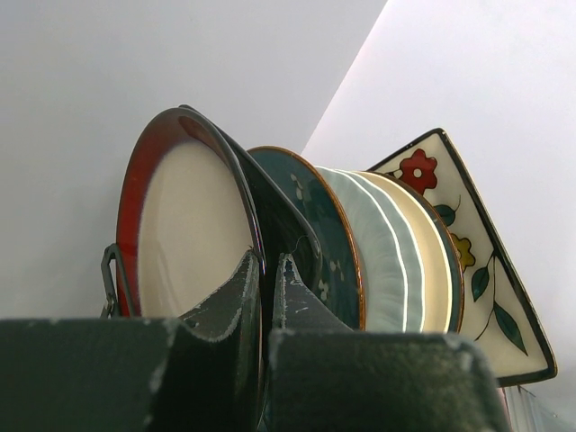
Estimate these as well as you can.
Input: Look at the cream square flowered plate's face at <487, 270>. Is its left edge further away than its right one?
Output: Yes
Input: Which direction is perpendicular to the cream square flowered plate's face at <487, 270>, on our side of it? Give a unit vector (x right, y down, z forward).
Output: (-0.87, 0.02, -0.50)
